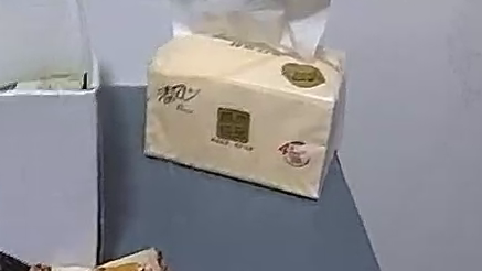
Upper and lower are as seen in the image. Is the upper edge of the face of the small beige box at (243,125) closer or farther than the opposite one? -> Closer.
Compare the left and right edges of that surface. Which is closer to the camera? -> Right.
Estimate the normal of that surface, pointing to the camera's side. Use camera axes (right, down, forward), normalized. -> (-0.26, 0.44, -0.86)
